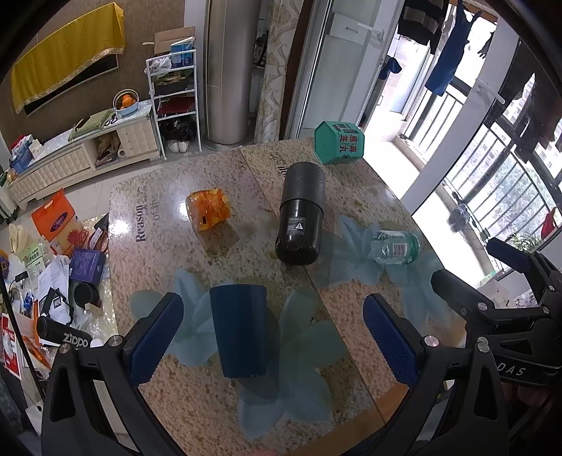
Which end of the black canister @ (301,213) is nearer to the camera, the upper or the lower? Lower.
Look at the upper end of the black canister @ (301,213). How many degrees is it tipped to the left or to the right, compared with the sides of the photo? Right by 7 degrees.
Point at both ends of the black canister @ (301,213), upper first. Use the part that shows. (307,161) and (294,265)
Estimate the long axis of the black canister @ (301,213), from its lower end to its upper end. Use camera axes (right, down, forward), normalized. (0.15, -0.86, 0.48)
